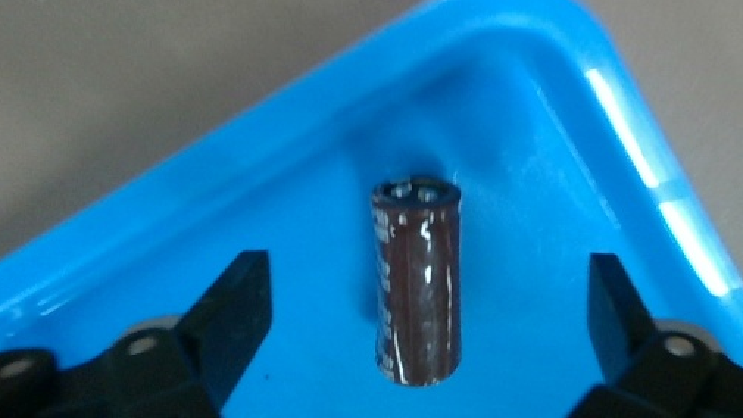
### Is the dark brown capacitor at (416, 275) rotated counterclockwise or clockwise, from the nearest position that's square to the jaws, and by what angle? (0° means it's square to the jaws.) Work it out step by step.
Ends: lower (421, 385); upper (412, 177)
Axis, upper to lower (right, down, forward): [0.07, 0.93, 0.36]
Fingers: [0.16, -0.32, 0.94]
Result: Counterclockwise by 1°

